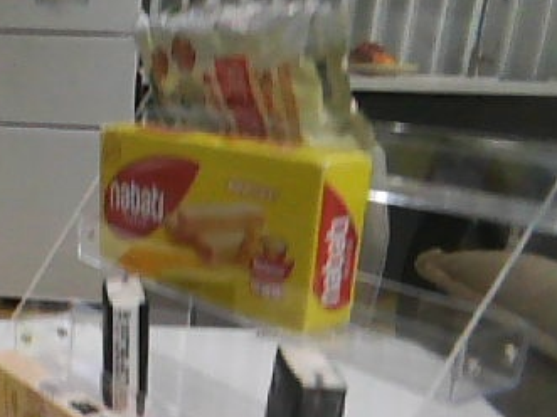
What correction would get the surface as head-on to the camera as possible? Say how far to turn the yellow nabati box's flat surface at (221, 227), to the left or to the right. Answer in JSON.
{"turn": "right", "degrees": 46}
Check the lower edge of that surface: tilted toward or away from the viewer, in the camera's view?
Away
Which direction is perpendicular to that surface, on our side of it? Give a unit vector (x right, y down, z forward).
[-0.68, 0.10, -0.73]
